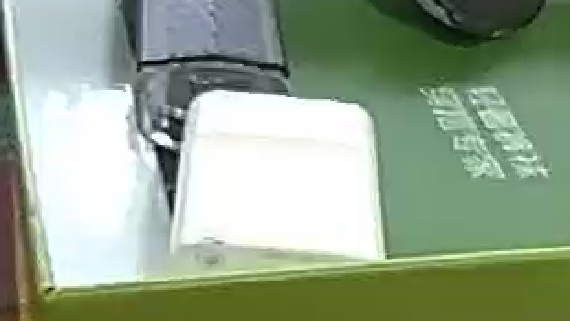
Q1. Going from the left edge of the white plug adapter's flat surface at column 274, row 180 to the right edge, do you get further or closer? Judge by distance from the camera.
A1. further

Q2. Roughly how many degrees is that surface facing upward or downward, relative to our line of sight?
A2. up by 50°

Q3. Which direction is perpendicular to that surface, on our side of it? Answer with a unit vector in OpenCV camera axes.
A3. x=0.12, y=-0.77, z=-0.62

